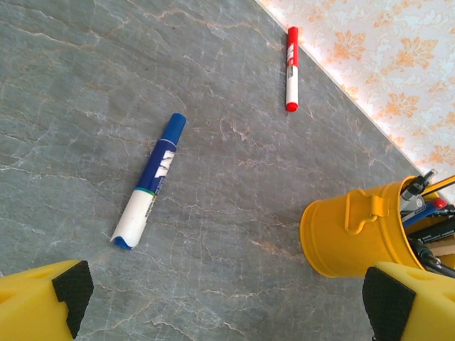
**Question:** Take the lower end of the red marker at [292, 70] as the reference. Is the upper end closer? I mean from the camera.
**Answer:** no

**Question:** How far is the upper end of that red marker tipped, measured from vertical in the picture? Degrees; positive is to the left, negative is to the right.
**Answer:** -1

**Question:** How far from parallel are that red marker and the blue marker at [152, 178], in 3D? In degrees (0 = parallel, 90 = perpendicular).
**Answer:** 10 deg

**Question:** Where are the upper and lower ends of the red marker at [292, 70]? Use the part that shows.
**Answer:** [293, 26] and [291, 111]

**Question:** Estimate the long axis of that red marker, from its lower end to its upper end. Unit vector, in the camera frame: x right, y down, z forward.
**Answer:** (0.12, -0.91, 0.41)

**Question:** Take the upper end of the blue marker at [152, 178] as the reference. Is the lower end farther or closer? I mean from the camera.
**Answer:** closer

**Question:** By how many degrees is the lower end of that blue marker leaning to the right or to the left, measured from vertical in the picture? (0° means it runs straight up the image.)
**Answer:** to the left by 24 deg

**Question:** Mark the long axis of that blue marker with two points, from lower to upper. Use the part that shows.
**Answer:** [122, 247] and [181, 114]

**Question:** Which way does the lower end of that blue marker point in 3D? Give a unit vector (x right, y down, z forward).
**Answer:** (-0.25, 0.84, -0.48)

